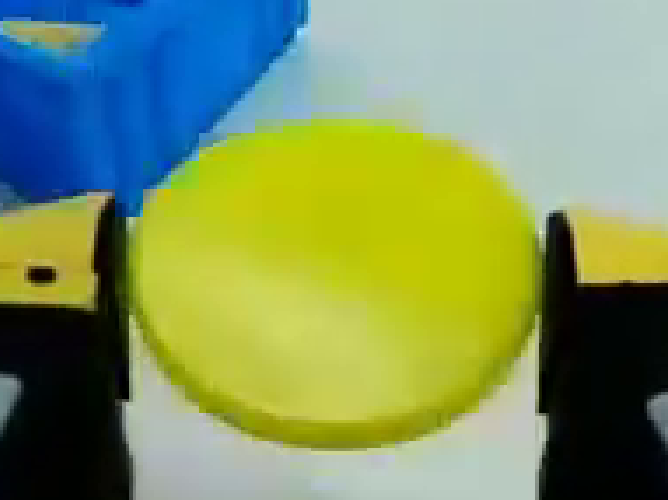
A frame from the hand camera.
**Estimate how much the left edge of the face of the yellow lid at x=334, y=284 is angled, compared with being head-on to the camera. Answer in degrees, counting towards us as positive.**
1

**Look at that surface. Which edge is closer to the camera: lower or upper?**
Lower

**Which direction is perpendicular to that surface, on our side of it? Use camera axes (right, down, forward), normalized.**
x=0.02, y=-0.54, z=-0.84

